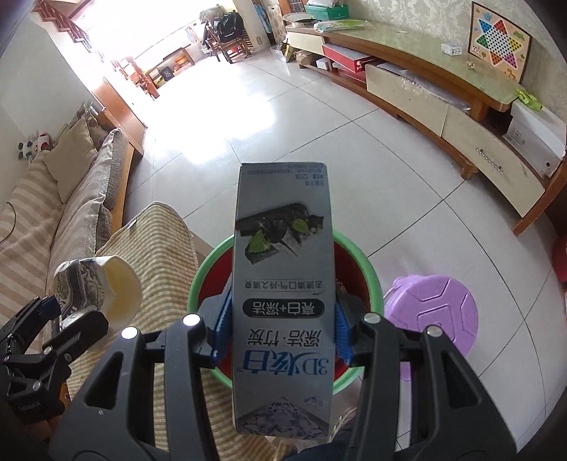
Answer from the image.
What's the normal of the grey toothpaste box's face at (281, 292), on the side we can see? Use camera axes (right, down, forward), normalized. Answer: [-0.06, -0.30, -0.95]
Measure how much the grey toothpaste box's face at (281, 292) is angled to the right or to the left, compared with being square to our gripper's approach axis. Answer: 5 degrees left
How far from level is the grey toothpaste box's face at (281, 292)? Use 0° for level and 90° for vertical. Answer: 17 degrees
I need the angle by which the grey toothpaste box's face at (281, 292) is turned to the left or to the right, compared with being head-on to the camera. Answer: 4 degrees left
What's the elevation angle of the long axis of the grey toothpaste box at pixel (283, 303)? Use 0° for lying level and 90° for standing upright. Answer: 9 degrees
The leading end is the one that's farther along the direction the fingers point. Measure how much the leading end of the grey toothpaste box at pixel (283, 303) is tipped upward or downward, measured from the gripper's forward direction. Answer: 55 degrees up
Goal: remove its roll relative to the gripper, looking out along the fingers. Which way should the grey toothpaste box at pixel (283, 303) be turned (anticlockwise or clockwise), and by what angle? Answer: Turn it 1 degree anticlockwise
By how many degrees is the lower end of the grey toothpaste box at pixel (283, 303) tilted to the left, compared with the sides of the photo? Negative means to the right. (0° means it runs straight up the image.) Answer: 1
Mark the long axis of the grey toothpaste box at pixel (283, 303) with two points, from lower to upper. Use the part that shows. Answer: (281, 440) and (285, 162)
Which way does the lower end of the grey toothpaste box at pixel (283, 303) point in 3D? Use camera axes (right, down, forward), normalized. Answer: [-0.01, 0.95, -0.31]
